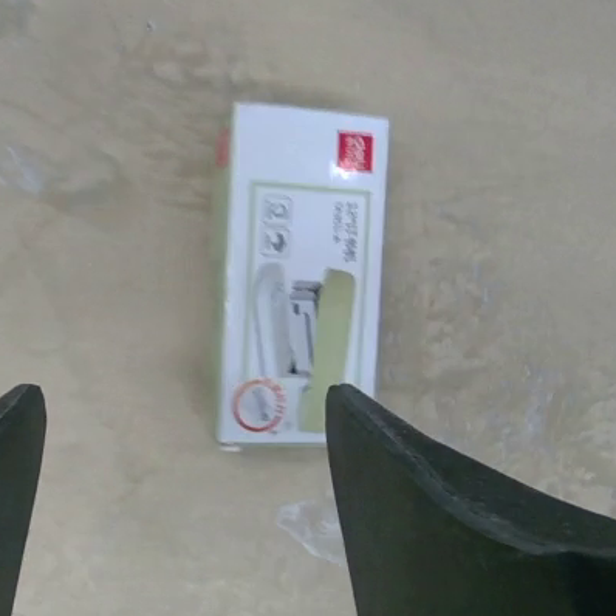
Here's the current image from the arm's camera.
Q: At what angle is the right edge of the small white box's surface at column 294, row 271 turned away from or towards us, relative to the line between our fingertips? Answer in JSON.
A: {"direction": "away", "degrees": 8}
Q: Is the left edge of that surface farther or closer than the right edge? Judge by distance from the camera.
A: Closer
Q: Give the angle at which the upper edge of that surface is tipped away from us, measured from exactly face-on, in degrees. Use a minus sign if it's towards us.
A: 3
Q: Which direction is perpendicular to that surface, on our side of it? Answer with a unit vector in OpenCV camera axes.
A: x=0.31, y=0.01, z=-0.95
